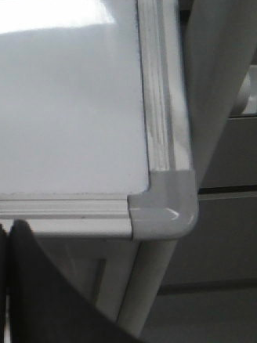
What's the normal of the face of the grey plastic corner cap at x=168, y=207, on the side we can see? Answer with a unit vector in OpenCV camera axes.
[0.27, -0.22, -0.94]
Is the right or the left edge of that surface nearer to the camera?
Left.
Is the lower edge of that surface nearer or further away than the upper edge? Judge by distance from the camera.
Nearer.
